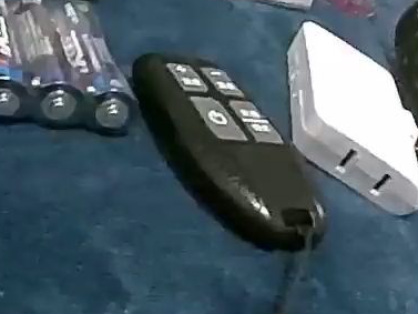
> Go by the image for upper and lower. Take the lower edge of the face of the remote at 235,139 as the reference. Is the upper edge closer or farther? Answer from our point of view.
Farther.
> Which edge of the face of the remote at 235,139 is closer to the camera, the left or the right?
Left.
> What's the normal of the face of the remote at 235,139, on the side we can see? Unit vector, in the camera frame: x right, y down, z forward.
x=0.42, y=-0.68, z=-0.60
